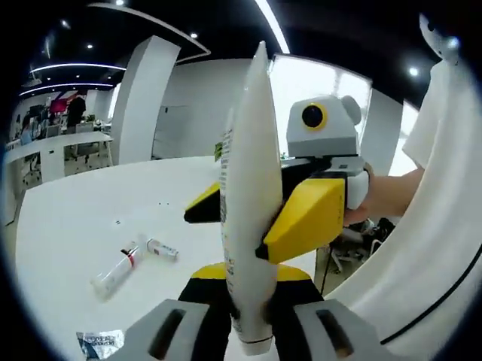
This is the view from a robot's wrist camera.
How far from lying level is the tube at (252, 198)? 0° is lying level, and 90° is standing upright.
70 degrees.
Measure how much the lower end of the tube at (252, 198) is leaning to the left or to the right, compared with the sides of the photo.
To the left by 2 degrees.
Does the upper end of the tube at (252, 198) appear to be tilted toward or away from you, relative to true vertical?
Away from me.
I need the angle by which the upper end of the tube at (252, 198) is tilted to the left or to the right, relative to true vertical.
To the left by 17 degrees.
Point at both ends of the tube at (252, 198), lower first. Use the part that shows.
(244, 354) and (256, 42)
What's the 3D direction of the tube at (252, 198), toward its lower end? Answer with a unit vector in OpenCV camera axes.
[-0.03, 1.00, 0.03]
